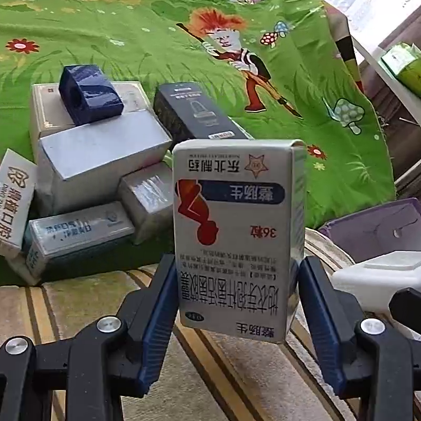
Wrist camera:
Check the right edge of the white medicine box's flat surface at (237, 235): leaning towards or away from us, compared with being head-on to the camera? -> towards us
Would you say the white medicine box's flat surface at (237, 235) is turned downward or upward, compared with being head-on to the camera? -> downward
